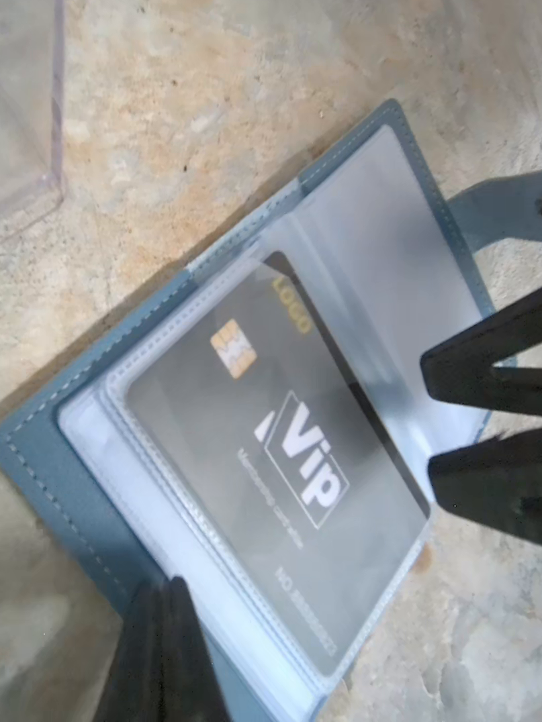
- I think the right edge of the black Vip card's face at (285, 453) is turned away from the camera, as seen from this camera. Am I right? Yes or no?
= yes
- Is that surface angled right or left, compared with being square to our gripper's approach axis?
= right
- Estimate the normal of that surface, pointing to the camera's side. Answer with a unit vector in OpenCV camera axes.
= x=0.63, y=-0.07, z=-0.78
